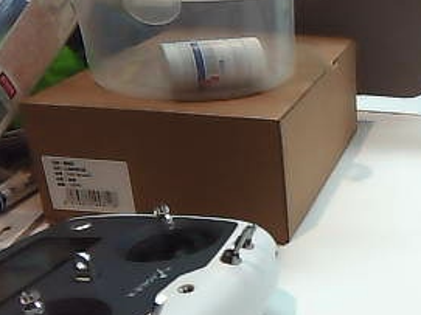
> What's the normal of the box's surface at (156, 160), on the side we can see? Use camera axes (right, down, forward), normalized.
(-0.37, 0.39, -0.85)
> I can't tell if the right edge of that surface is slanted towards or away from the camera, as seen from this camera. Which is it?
Towards
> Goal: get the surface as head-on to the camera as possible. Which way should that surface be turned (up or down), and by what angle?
Turn it 26 degrees up
